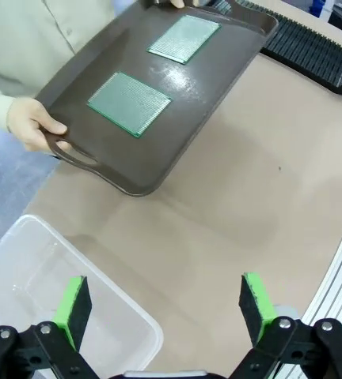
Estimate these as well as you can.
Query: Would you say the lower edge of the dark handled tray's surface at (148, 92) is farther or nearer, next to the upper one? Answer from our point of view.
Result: nearer
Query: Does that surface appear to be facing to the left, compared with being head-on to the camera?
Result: yep
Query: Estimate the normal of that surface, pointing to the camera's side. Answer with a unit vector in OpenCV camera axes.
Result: x=-0.19, y=-0.32, z=-0.93
